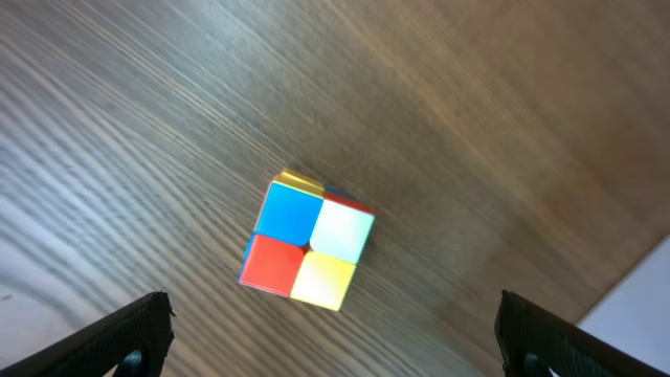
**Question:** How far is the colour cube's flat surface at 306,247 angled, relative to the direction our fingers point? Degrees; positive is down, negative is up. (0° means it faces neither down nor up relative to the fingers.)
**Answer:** -16

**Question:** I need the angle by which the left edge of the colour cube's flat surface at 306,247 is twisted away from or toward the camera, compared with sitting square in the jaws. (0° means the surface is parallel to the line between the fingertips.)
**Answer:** toward the camera by 7°

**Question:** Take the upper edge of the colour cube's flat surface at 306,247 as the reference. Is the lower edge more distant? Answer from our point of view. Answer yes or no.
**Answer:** yes

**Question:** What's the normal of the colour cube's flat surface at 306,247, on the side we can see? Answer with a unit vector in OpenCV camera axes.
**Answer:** x=0.13, y=0.17, z=-0.98

